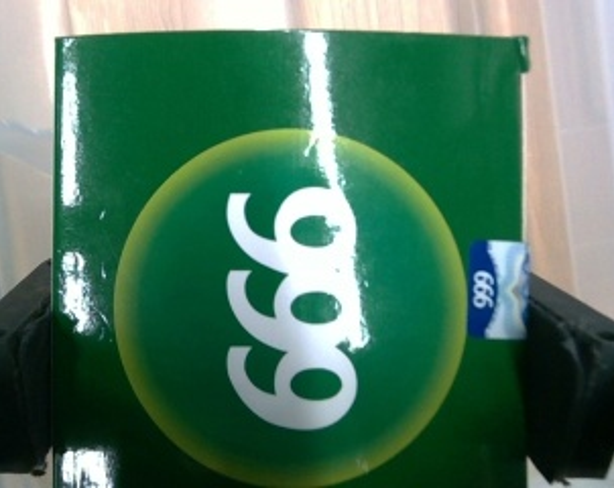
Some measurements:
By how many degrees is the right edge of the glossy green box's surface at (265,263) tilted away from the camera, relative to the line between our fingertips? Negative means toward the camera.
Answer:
0
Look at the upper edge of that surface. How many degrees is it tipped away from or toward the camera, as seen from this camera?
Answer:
toward the camera by 4°
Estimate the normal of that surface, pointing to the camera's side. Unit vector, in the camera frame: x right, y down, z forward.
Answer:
(0.17, 0.03, -0.99)
